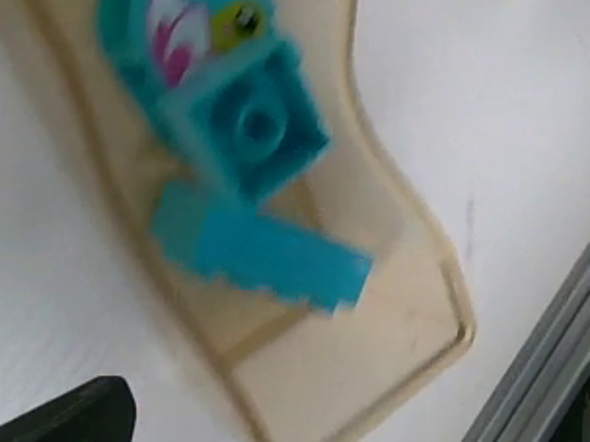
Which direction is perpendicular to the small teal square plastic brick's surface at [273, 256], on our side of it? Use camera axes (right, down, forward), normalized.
(0.51, 0.20, -0.84)

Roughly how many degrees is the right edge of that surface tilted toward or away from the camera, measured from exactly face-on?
away by 30°

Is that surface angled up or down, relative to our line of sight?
down

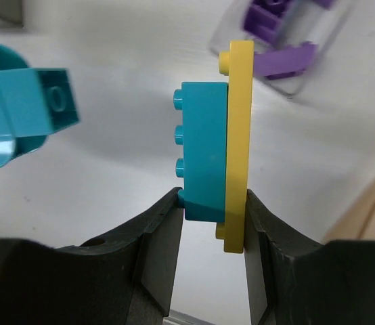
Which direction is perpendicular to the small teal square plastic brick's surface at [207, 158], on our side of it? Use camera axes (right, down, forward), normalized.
(-0.20, 0.27, -0.94)

